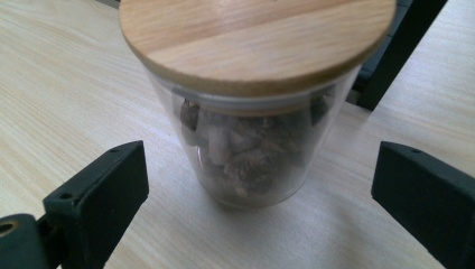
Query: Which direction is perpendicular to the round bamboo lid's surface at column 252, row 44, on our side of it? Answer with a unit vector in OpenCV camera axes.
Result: [-0.05, -0.50, -0.86]
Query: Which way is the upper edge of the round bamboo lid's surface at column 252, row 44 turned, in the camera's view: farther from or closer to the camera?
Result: farther
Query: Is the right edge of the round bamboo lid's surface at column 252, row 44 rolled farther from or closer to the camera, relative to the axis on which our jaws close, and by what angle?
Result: 4 deg closer
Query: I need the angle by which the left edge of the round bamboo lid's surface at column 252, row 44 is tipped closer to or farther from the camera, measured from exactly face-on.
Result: 1 deg farther
